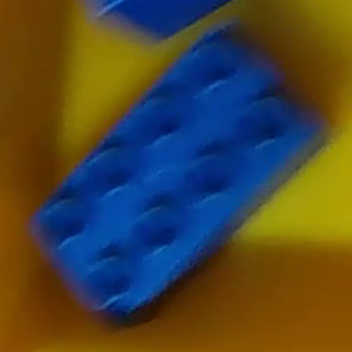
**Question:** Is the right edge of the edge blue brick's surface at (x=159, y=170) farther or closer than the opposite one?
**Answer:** closer

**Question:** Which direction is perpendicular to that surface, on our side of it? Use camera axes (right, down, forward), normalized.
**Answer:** (-0.35, -0.04, -0.94)

